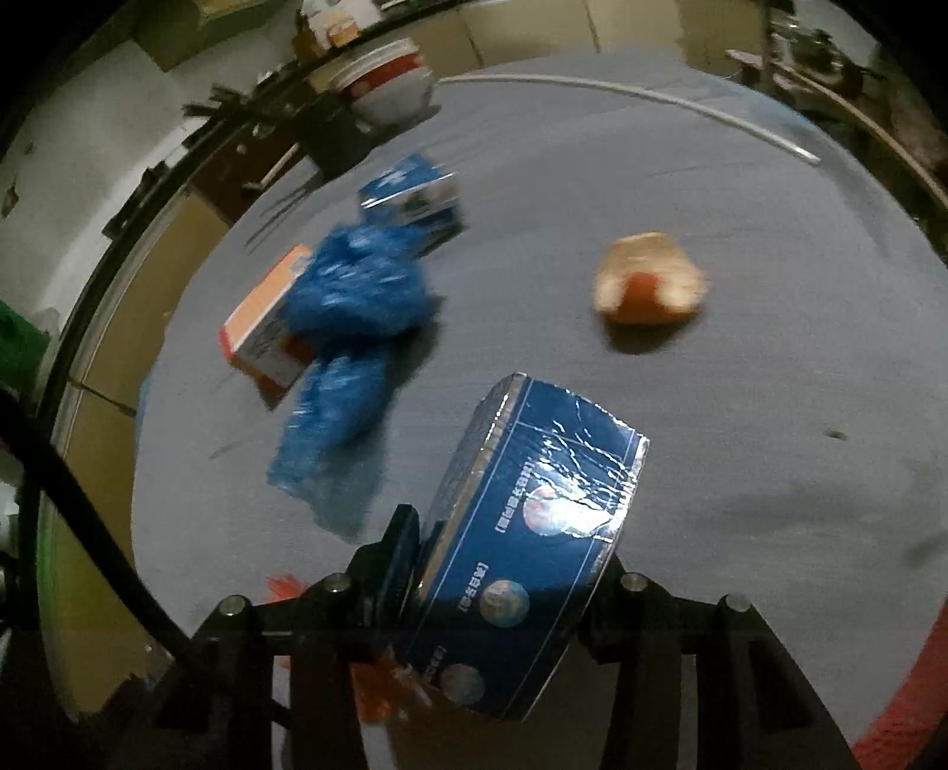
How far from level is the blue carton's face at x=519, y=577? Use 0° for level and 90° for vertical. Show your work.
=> Normal (right, down, forward): (0.02, -0.33, -0.94)
Up: (-0.34, -0.43, -0.83)
Result: 23°
